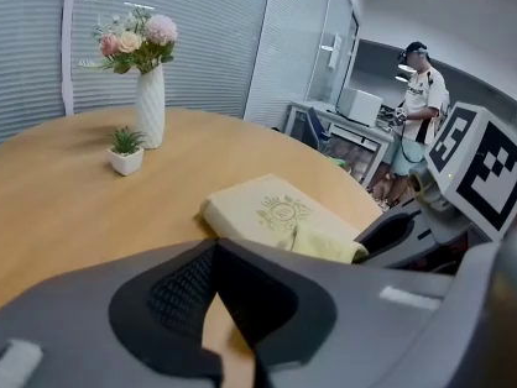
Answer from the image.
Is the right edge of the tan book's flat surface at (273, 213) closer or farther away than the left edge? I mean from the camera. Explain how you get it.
Normal (right, down, forward): x=0.26, y=-0.77, z=-0.58
Result: Farther away
